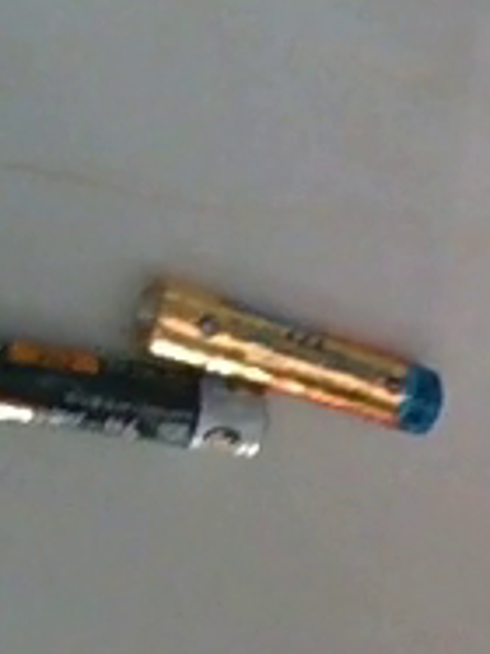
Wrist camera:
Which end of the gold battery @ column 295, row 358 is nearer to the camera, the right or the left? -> The left end.
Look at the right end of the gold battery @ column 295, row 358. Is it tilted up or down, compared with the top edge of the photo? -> Down.
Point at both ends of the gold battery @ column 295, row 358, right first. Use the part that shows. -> column 443, row 405 and column 138, row 308
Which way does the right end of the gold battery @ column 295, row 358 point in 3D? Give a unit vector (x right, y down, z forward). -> x=0.91, y=0.28, z=0.31
